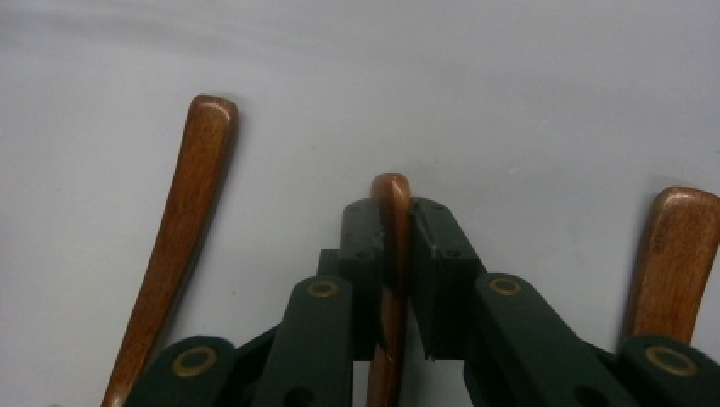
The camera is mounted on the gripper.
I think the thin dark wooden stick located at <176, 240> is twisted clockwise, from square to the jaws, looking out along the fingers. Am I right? yes
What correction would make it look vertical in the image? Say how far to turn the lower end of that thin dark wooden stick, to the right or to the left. turn it 19 degrees right
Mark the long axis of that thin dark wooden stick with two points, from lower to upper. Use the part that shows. <119, 406> and <224, 100>
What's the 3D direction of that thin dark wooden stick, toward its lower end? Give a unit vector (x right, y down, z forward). [-0.32, 0.95, -0.01]
